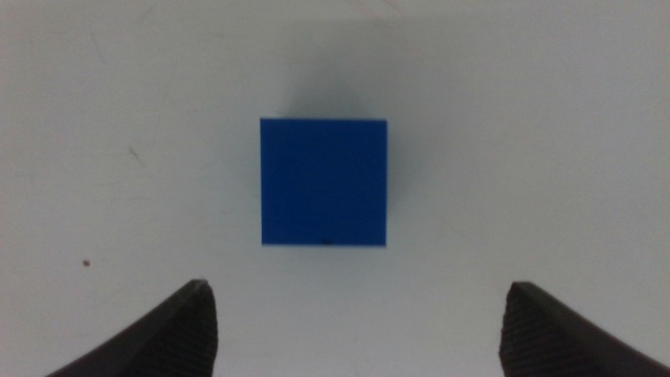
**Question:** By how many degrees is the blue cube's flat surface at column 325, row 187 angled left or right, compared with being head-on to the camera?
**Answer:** left by 1 deg

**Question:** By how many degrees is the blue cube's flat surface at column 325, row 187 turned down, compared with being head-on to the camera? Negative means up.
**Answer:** 3

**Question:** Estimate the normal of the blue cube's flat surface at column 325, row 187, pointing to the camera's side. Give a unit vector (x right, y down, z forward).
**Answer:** x=0.00, y=0.05, z=-1.00

